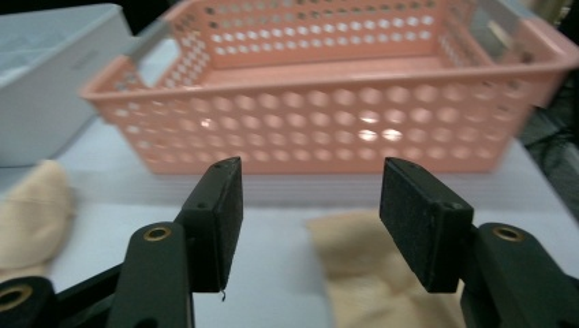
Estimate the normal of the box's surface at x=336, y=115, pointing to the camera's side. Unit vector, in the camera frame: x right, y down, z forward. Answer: [-0.11, 0.75, -0.65]
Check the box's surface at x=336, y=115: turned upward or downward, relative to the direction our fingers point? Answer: Down.
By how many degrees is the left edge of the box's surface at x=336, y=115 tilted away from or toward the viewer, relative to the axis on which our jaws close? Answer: 7 degrees away.
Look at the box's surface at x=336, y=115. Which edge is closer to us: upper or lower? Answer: Upper.
